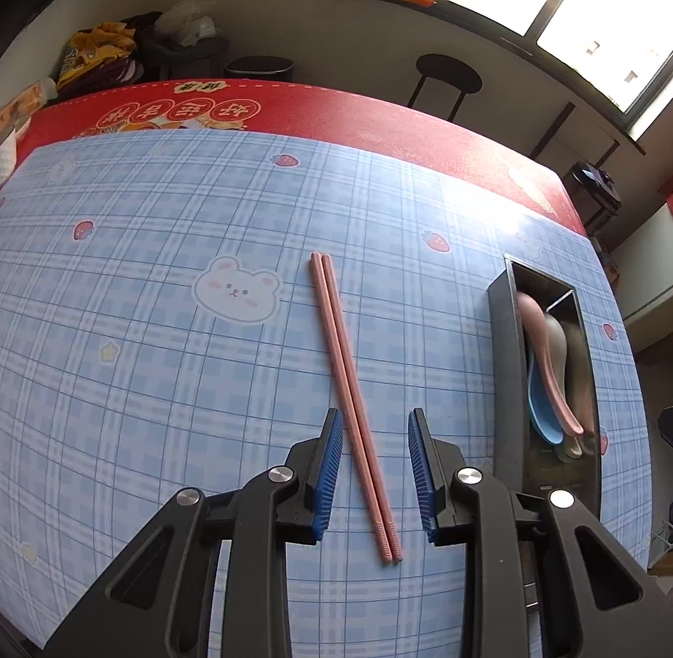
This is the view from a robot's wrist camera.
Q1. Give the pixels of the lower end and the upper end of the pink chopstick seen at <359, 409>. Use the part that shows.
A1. <399, 561> and <325, 254>

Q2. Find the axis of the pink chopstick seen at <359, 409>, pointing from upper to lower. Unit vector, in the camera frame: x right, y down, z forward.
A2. x=0.19, y=0.90, z=-0.39

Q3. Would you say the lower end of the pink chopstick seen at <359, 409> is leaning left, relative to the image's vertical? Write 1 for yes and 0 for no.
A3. 0

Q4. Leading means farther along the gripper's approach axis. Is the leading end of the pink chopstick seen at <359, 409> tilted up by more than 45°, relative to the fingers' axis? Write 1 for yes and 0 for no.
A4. 1

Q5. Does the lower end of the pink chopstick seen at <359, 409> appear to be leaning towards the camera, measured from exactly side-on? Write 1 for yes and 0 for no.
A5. 1

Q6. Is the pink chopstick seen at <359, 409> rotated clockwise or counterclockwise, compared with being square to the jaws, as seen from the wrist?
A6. Counterclockwise

